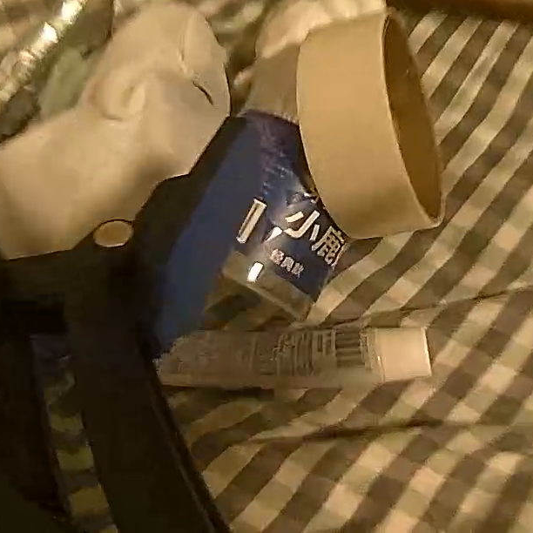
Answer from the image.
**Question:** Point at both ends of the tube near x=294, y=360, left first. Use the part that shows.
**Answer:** x=156, y=357 and x=431, y=347

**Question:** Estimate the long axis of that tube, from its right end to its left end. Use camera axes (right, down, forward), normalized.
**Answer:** x=-0.96, y=0.09, z=0.28

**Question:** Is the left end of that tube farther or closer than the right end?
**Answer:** farther

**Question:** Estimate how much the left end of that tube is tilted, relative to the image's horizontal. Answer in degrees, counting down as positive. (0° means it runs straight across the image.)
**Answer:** 2

